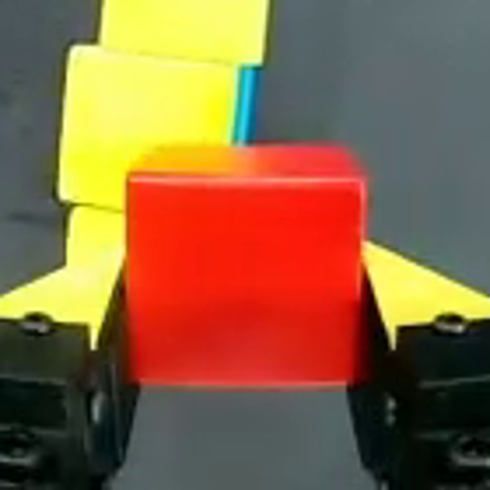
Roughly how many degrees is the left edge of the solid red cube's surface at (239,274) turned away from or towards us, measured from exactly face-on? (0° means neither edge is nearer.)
2° away from us.
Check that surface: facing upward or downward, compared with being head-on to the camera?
Downward.
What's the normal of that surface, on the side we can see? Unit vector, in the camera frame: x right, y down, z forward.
(-0.02, 0.33, -0.94)
